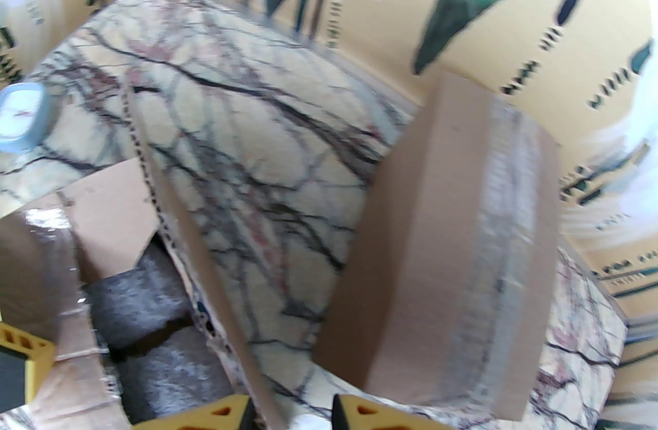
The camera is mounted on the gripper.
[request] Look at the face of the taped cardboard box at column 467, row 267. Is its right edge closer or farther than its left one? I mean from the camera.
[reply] farther
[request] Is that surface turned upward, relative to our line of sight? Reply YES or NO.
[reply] YES
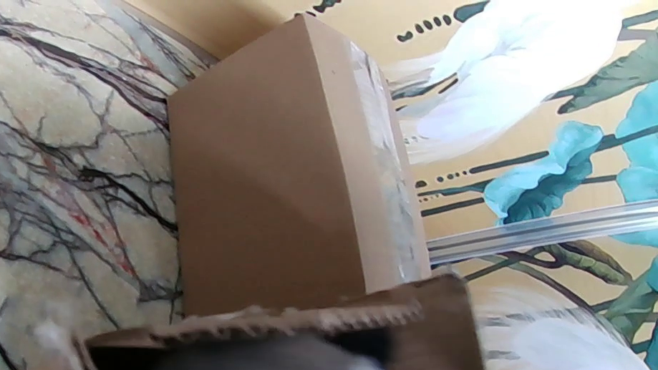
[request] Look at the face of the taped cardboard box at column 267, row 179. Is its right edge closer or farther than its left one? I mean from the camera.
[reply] closer
